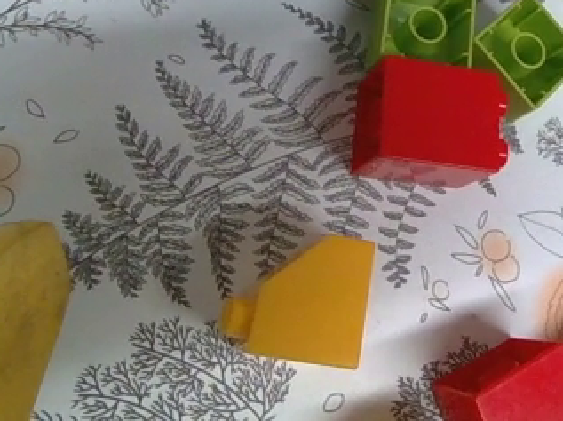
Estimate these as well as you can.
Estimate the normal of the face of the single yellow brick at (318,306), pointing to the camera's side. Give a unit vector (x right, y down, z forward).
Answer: [0.17, -0.09, -0.98]
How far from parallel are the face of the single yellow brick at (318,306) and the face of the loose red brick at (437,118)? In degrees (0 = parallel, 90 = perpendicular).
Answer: 1°
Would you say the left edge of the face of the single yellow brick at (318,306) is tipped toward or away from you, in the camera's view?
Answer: toward
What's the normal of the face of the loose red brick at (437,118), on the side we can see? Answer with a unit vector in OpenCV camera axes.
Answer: [0.17, -0.10, -0.98]
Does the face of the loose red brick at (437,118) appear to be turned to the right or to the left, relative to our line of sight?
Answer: right
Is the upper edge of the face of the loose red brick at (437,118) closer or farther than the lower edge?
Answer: farther
